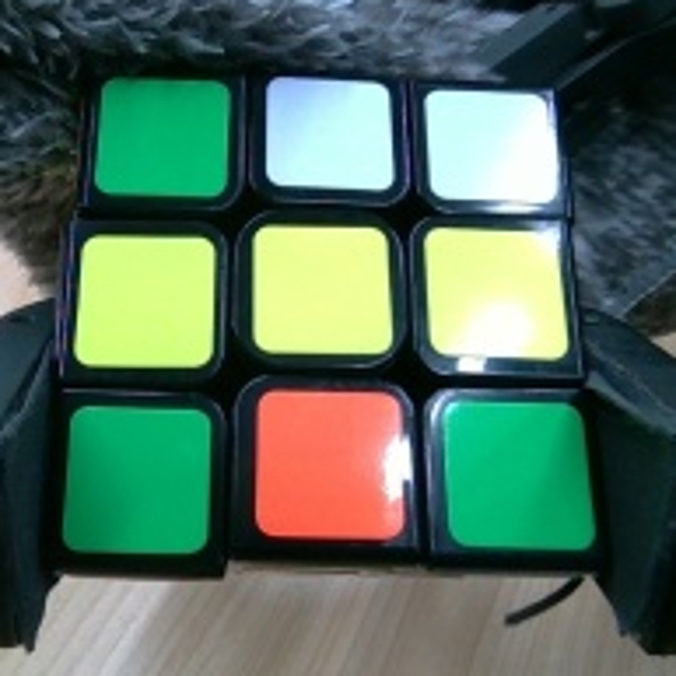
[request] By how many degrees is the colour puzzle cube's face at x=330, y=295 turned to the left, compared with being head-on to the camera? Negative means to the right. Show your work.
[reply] Normal (right, down, forward): (0.13, -0.27, -0.95)
Result: -8
